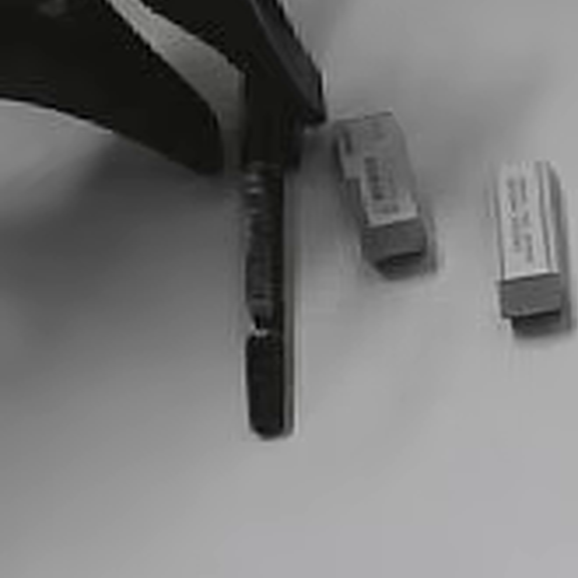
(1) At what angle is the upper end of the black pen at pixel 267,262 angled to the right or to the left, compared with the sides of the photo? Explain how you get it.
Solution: Ends: upper 265,83; lower 268,436
Result: 1 degree left.
